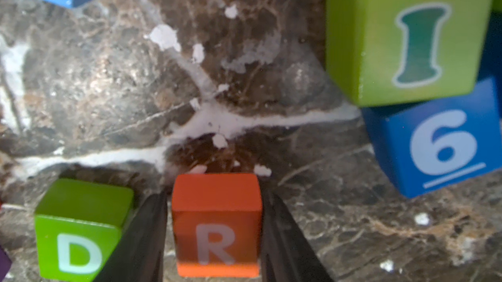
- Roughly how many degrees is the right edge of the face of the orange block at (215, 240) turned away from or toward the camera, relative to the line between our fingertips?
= 2° toward
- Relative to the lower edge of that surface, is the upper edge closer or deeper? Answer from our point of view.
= closer
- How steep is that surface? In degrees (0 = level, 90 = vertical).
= 2°
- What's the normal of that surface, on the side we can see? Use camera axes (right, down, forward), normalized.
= x=0.09, y=0.59, z=-0.80
